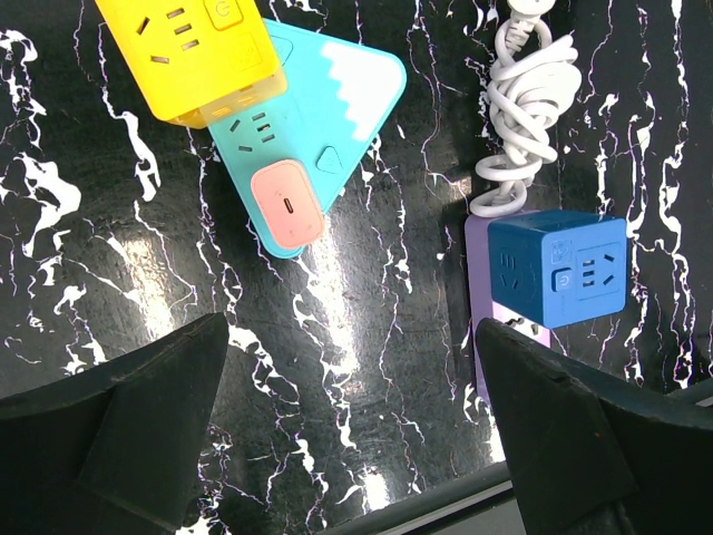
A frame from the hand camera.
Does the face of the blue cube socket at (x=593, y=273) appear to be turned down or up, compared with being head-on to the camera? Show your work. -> Normal (right, down, forward): (0.23, 0.19, -0.95)
Result: Down.
